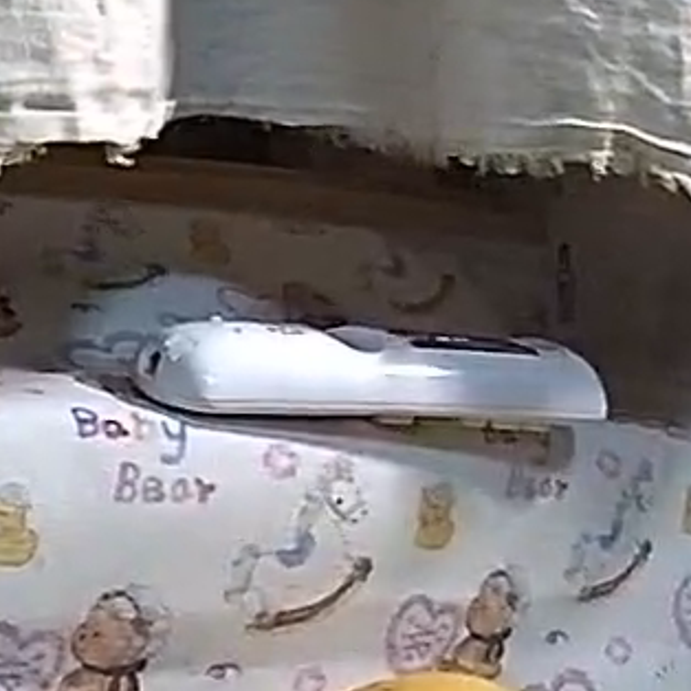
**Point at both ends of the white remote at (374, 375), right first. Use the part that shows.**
(606, 389) and (139, 367)

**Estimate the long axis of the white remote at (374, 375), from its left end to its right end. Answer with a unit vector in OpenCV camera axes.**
(0.87, 0.03, 0.49)

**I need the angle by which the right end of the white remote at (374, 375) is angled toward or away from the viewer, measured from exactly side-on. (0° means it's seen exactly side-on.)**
Away from the viewer by 32 degrees

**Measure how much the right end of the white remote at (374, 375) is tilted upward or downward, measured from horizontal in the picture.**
Downward by 3 degrees

